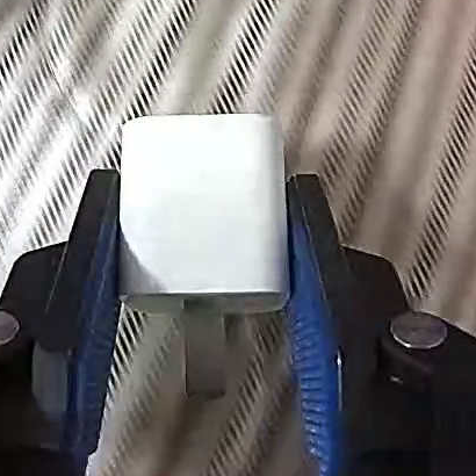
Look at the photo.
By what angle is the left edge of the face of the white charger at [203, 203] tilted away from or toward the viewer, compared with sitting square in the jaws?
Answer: away by 4°
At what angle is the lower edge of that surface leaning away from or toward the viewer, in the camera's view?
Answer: toward by 18°
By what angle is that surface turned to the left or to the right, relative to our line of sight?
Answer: left by 4°
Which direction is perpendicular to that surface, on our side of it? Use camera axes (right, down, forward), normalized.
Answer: [-0.02, -0.27, -0.96]
